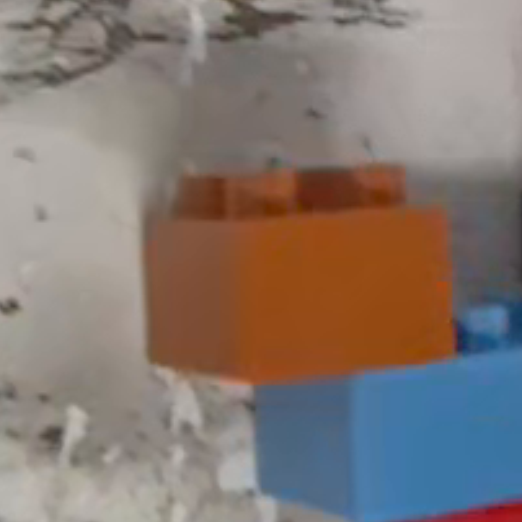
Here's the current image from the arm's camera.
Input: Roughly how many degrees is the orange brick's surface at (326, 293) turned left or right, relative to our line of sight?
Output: Right by 25°
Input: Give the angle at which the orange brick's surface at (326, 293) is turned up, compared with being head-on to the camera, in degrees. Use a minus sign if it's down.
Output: -3
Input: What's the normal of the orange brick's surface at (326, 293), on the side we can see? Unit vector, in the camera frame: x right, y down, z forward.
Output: x=0.39, y=0.04, z=-0.92
